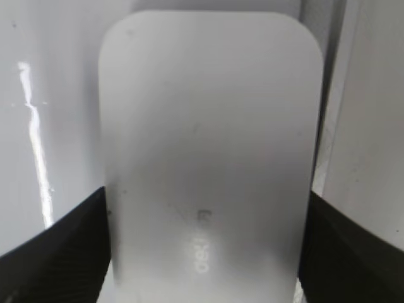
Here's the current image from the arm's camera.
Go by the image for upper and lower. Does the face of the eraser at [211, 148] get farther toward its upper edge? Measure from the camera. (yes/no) no
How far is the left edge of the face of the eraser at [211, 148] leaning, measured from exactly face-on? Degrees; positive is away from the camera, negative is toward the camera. 2
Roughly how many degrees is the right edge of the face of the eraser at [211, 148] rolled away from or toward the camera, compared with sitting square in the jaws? toward by 5 deg
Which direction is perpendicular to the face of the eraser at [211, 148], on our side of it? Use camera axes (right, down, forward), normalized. (-0.06, 0.30, -0.95)
